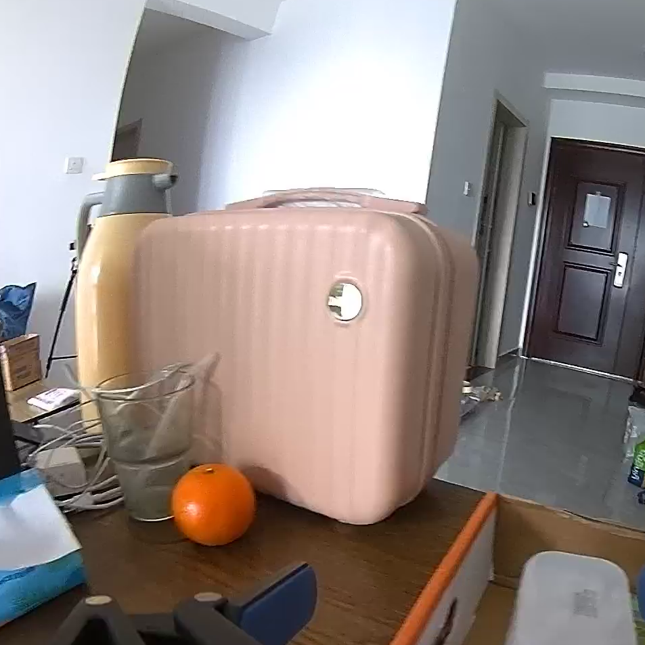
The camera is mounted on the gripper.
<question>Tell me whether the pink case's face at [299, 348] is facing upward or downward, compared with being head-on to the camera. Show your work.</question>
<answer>Normal (right, down, forward): (-0.56, 0.13, -0.82)
Result: down</answer>
